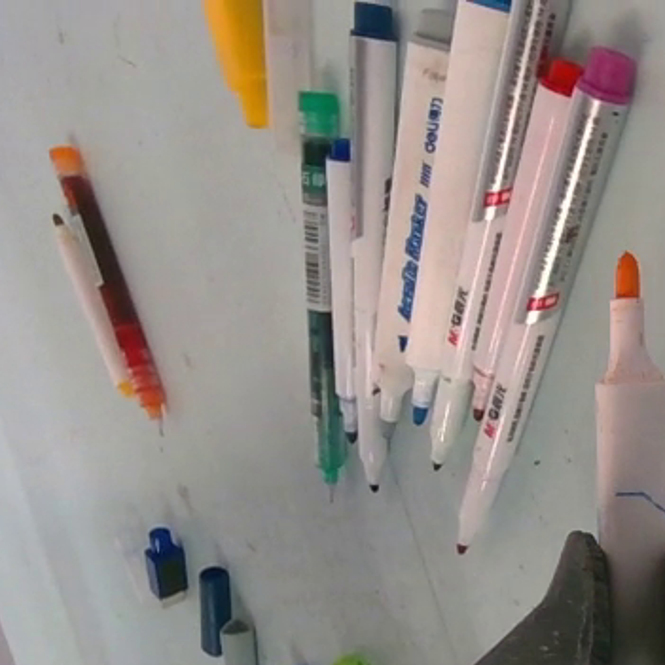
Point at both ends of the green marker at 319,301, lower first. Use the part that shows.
330,495 and 309,90
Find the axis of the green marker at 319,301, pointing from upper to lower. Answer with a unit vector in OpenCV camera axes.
(0.02, 0.94, 0.33)
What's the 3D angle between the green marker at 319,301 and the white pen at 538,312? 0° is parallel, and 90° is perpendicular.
15°
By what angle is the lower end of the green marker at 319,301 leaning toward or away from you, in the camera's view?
away by 18°
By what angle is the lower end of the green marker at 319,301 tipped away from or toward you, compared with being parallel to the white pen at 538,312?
toward by 12°
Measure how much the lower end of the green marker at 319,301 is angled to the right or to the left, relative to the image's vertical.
right by 3°
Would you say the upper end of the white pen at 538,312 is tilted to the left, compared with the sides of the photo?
no
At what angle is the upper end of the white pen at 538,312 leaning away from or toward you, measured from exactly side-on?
toward by 29°
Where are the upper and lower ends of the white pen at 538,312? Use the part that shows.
621,53 and 462,553
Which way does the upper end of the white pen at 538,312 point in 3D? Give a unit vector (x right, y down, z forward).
(0.15, -0.85, -0.51)
